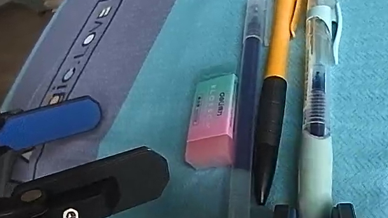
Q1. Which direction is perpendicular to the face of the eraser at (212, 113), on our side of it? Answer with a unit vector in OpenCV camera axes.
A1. (-0.52, -0.53, -0.68)

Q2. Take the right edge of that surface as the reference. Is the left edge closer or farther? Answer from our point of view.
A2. farther

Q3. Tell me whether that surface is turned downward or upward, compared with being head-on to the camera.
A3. up

